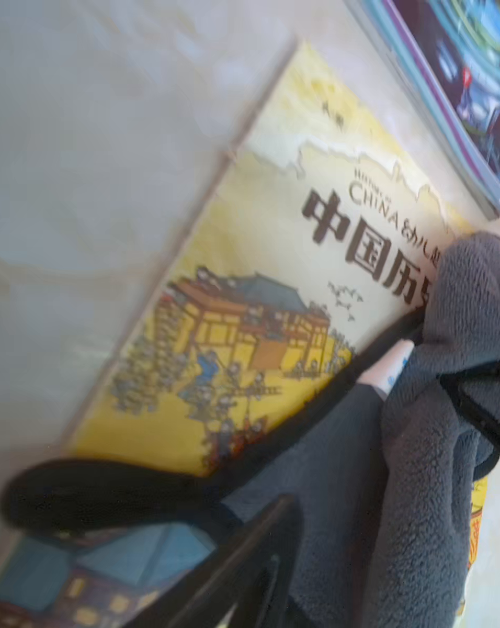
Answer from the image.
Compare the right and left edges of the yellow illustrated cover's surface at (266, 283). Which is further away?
The right edge.

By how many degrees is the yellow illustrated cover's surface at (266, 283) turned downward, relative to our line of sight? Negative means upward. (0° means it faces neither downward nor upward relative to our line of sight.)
-7

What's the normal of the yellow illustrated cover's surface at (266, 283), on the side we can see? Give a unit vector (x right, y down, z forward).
[0.34, -0.05, -0.94]

